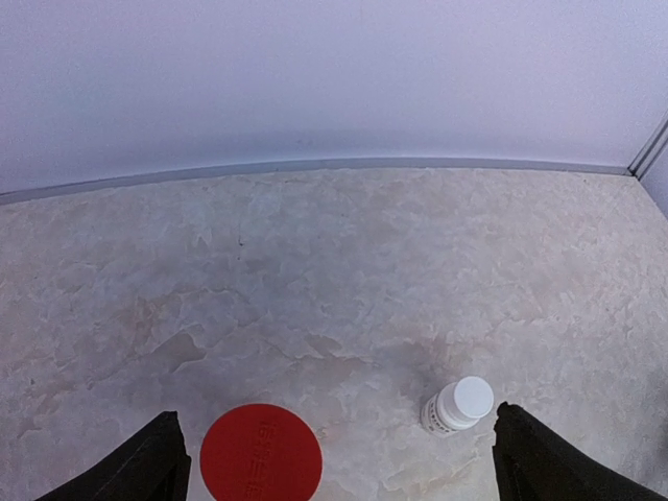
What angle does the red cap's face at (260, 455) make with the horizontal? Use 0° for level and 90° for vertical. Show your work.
Normal (right, down, forward): [0.12, -0.62, -0.78]
Up: [0.13, -0.60, -0.79]
Result: 1 deg
